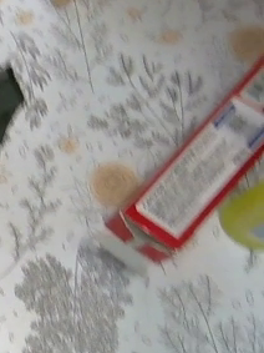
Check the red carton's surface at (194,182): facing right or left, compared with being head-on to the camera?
right
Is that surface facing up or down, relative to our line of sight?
up
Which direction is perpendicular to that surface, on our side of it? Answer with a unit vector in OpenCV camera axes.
[0.26, -0.40, -0.88]
